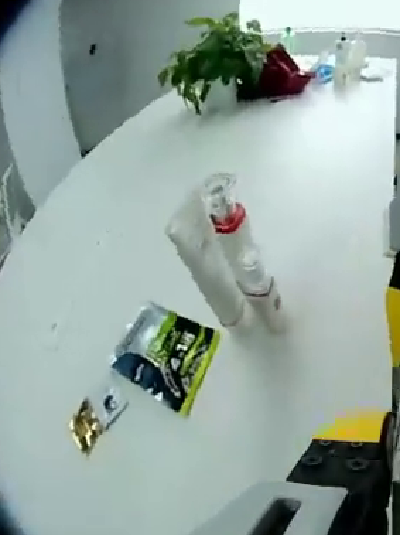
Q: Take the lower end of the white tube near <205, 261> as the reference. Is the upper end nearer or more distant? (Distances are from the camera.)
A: nearer
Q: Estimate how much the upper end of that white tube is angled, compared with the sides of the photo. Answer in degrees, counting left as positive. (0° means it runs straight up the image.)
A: 25
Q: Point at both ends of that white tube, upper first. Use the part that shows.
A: <179, 197> and <238, 322>
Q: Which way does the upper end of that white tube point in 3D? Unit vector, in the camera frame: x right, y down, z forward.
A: x=-0.39, y=-0.69, z=-0.61
